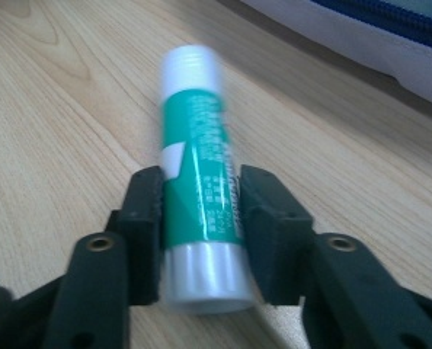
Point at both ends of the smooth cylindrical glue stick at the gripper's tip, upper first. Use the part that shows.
(188, 45) and (211, 313)

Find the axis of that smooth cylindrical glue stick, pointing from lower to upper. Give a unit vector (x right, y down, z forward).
[-0.10, -0.86, 0.49]

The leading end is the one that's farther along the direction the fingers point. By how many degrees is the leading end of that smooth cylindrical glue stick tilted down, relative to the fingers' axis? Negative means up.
-42

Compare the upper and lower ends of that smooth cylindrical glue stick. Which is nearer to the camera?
The lower end

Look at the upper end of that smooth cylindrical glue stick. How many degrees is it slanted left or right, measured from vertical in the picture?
Left by 5 deg

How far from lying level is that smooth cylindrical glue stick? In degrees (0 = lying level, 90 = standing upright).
2 deg

